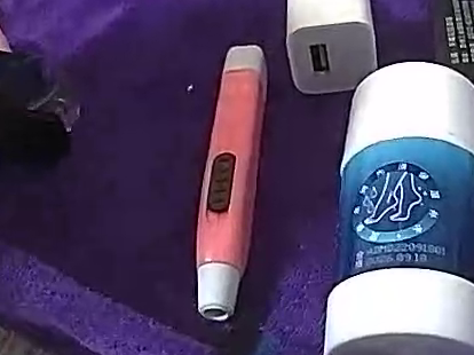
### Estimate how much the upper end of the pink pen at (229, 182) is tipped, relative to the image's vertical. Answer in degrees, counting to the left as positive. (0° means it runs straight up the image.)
-7

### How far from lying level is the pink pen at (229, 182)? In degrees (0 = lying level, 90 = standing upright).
4°.

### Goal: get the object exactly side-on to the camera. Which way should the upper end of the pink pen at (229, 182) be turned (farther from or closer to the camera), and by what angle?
Turn it 36° closer to the camera.

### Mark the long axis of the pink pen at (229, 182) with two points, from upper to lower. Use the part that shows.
(248, 45) and (215, 321)

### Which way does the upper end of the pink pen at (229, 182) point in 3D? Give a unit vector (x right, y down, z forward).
(0.09, -0.82, 0.57)

